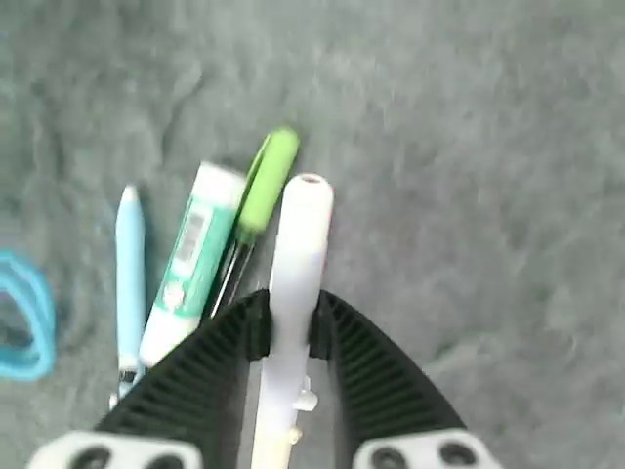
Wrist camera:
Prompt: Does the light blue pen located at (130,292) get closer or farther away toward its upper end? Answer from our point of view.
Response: Closer

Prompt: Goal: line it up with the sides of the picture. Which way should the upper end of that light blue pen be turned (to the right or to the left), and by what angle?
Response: 0°

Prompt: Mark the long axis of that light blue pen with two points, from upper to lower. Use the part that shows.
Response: (129,186) and (130,405)

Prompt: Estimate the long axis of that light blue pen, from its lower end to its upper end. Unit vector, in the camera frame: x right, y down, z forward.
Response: x=0.05, y=-0.99, z=-0.12

